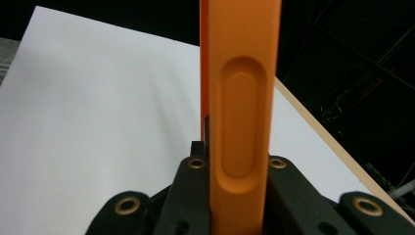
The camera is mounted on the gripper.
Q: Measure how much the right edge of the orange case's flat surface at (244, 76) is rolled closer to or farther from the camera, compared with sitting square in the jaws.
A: 2 deg closer
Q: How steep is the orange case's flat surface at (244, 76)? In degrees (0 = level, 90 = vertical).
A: 74 deg
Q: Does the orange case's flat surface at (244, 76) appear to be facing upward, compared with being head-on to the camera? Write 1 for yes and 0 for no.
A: 0
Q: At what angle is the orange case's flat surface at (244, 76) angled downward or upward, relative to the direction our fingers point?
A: 4 deg down
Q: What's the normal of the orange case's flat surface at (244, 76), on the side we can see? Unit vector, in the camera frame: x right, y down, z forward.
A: x=-0.03, y=0.37, z=-0.93
